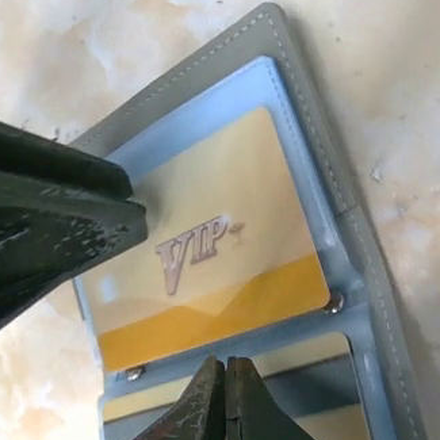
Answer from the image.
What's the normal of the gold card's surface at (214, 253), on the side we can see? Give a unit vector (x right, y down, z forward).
[-0.56, -0.07, -0.83]
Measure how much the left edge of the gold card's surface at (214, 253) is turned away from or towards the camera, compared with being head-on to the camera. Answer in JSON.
{"direction": "away", "degrees": 34}
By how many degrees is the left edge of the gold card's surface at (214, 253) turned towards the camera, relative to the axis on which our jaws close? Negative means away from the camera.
-32
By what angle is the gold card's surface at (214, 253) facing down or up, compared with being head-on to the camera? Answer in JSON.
{"direction": "up", "degrees": 1}
